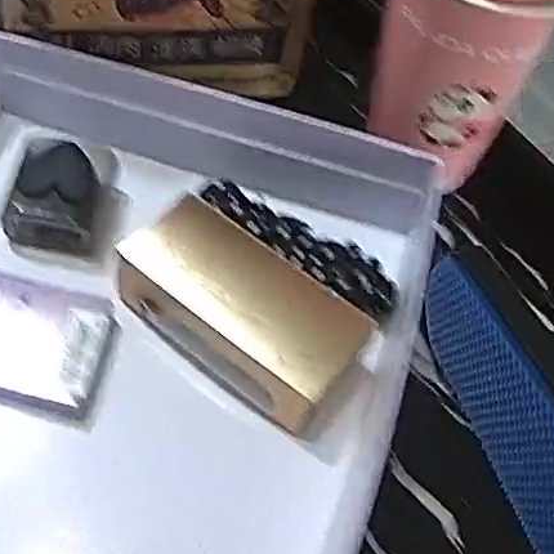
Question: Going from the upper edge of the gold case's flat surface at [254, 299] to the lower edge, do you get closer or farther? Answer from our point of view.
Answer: Closer

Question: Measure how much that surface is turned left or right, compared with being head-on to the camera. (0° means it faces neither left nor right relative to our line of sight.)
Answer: 8° right

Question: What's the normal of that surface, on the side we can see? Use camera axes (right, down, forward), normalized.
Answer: [0.15, -0.50, -0.85]

